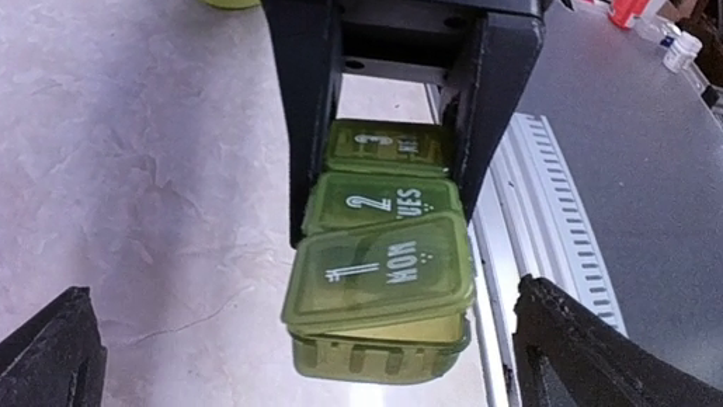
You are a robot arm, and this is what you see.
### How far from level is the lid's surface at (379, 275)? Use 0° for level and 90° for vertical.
26 degrees

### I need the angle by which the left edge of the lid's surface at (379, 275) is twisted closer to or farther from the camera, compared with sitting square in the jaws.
farther by 8 degrees

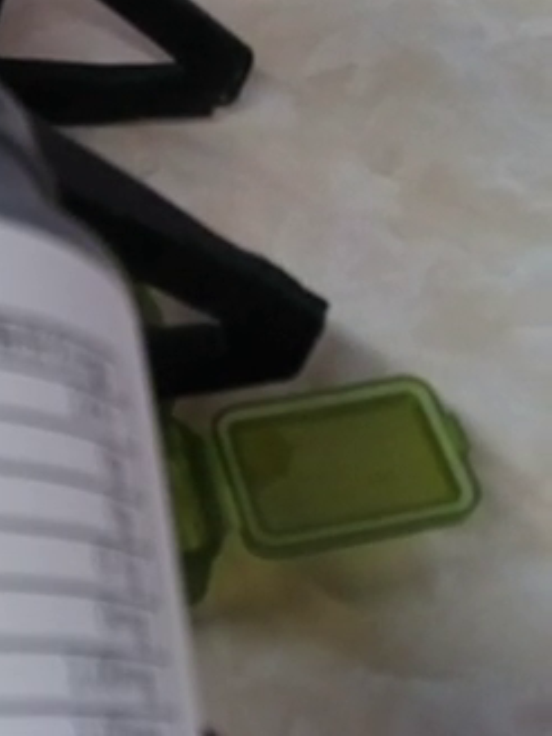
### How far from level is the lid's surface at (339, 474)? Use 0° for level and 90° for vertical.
1 degree

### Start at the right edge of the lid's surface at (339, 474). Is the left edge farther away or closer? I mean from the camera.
closer

